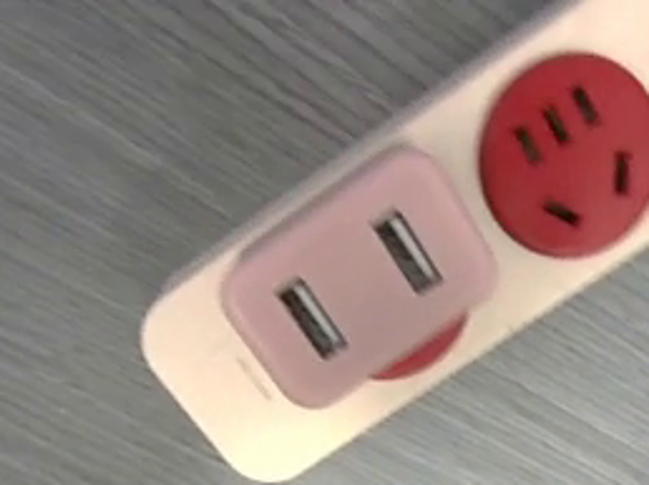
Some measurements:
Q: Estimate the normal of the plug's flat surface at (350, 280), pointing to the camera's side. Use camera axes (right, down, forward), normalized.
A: (0.00, 0.10, -1.00)
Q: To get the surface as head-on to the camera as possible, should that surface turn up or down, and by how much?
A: turn it up by 8°
